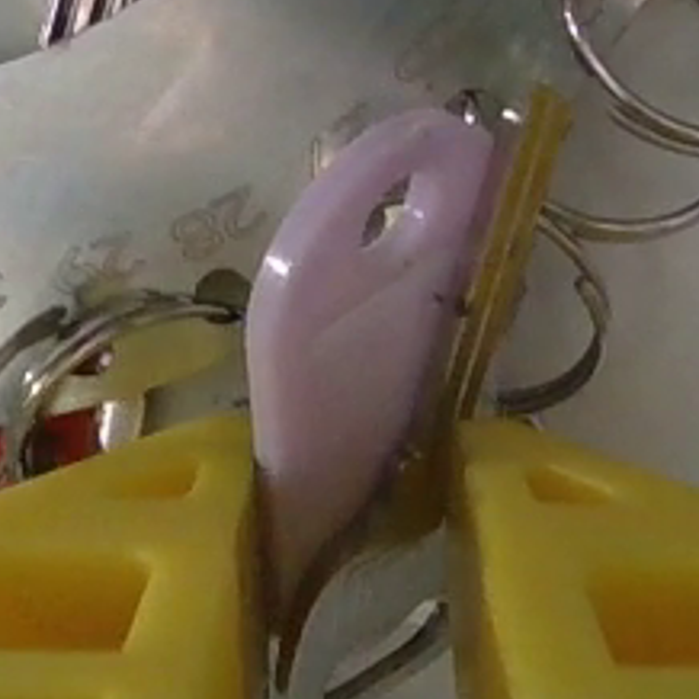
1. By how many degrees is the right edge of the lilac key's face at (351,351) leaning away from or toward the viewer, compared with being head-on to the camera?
away by 39°
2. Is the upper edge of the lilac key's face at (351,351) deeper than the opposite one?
no
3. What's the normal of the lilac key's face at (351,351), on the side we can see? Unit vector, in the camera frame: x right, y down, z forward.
[0.57, 0.38, -0.72]
